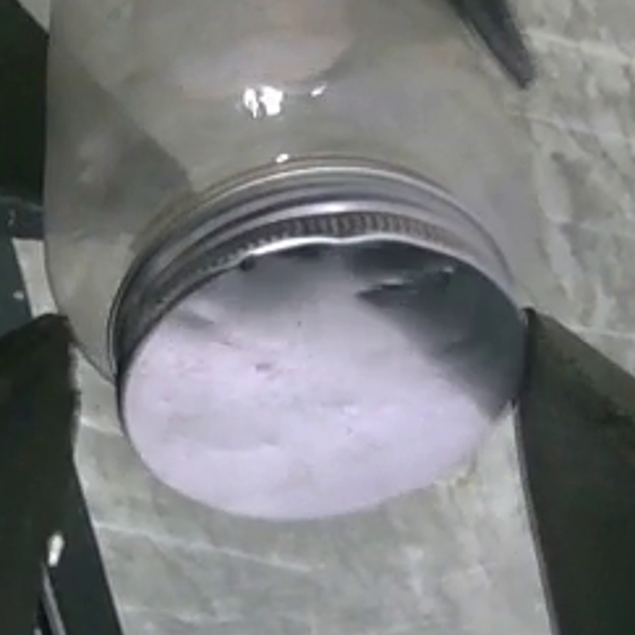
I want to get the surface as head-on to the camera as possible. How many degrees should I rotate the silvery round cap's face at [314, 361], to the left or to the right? Turn it left by 11°
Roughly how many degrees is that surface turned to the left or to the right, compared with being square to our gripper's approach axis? Right by 9°
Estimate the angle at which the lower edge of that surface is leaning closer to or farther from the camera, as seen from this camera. Farther by 43°
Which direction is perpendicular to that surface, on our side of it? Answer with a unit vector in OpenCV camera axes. (0.14, 0.65, -0.75)
